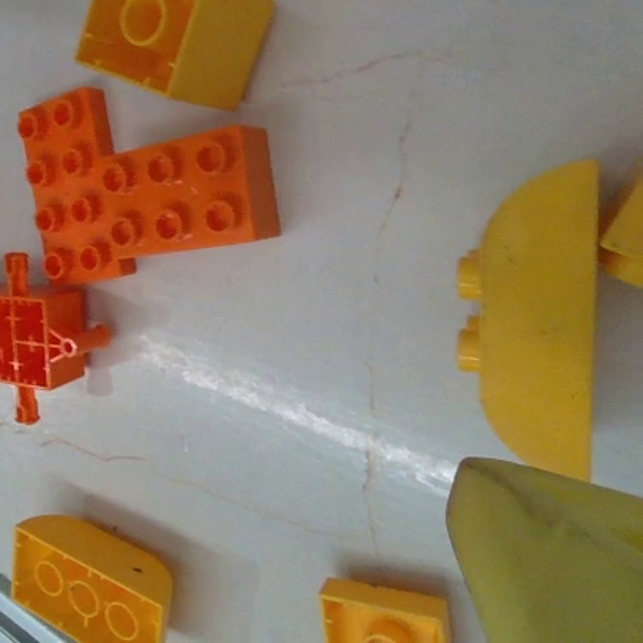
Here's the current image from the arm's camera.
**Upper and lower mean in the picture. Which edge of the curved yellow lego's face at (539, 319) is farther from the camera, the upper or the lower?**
Lower

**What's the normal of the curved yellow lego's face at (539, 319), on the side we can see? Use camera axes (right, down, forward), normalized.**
(-0.31, 0.19, -0.93)

